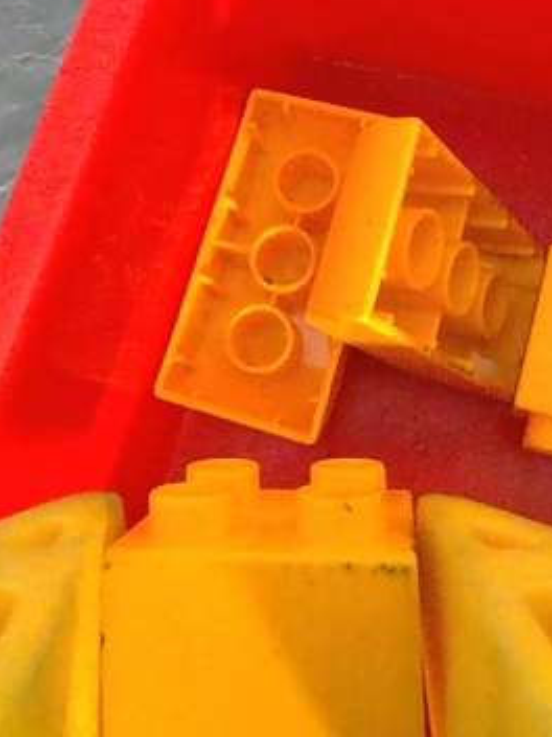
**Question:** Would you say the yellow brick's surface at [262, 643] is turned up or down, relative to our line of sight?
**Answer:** Down

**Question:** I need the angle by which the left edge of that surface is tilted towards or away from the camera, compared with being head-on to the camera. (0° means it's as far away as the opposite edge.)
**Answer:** 5 degrees away

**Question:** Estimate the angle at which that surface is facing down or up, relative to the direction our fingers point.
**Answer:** 31 degrees up

